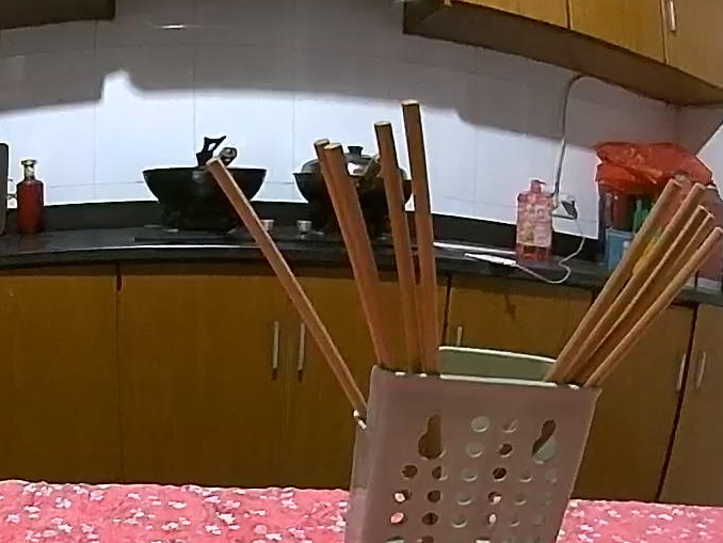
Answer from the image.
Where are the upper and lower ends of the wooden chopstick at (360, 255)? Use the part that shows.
(327, 139) and (388, 372)
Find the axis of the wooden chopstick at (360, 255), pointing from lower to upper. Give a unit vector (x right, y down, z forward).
(-0.20, -0.82, -0.53)
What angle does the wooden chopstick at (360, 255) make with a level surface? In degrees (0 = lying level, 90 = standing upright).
58°
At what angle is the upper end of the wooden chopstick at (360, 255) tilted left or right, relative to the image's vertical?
15° left
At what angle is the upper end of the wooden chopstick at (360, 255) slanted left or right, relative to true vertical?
18° left
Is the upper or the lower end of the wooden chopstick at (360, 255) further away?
the lower end
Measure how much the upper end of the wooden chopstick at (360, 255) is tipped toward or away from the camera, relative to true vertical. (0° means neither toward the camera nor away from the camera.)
29° toward the camera
